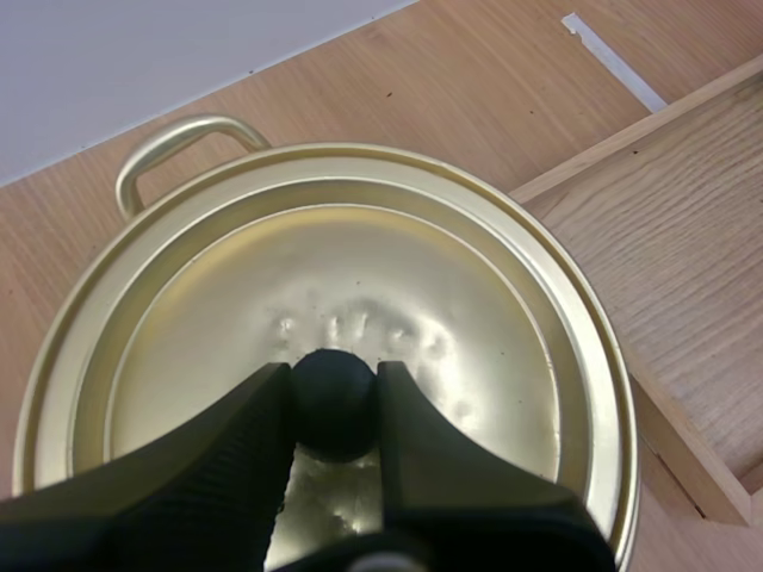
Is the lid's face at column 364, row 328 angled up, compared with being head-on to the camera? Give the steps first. Normal (right, down, forward): (0.02, -0.27, -0.96)
Result: Yep.
